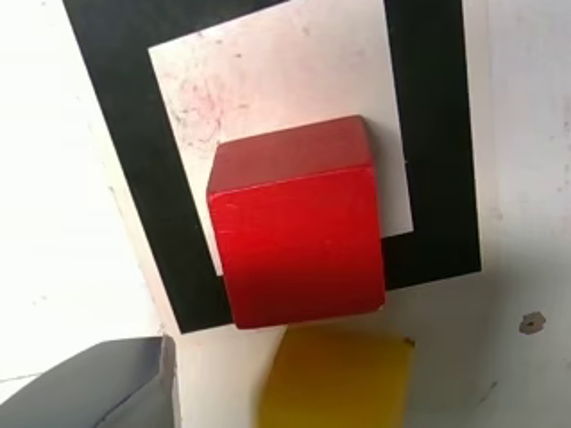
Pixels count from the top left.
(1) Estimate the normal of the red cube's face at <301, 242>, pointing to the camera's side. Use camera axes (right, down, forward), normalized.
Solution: x=0.00, y=0.37, z=-0.93
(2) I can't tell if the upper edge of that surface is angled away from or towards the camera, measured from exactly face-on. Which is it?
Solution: Towards.
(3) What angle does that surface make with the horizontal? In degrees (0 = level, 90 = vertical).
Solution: 1 deg.
